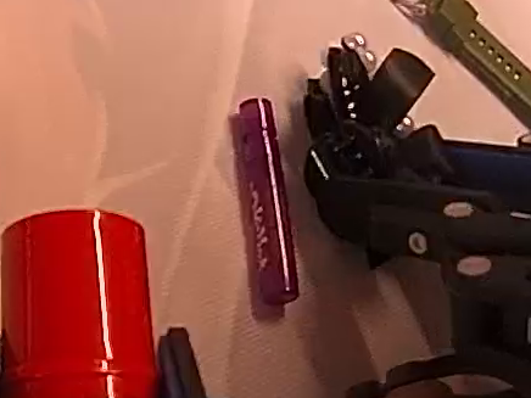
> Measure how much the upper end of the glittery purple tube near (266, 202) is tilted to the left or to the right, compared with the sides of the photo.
left by 6 degrees
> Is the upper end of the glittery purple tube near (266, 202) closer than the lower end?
no
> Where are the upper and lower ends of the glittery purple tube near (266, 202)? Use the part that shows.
(253, 98) and (276, 307)
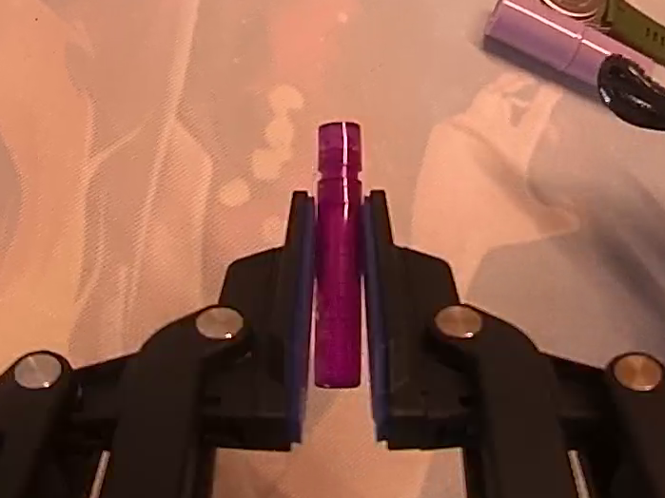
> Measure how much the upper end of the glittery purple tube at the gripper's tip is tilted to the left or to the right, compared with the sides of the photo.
0 degrees
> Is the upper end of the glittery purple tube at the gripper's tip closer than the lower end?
no
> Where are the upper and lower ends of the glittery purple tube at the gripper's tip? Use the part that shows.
(339, 122) and (338, 387)
